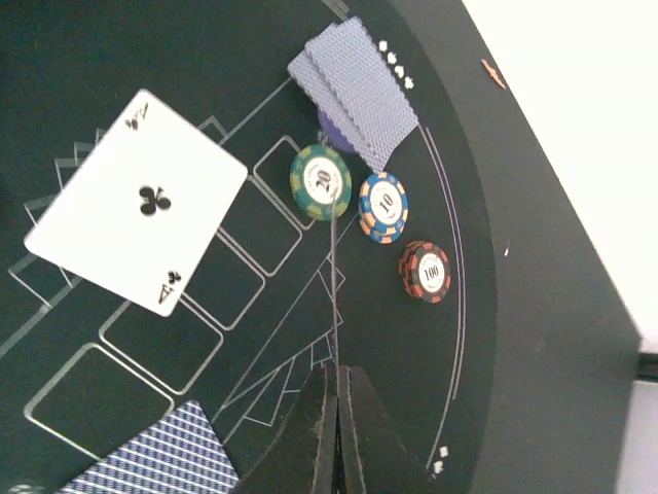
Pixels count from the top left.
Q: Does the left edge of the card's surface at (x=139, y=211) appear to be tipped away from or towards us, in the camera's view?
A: Towards us.
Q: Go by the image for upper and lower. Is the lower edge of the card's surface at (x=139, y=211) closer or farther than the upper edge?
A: Closer.
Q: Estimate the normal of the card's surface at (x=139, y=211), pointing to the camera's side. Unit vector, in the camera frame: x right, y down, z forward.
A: (0.59, -0.12, -0.80)
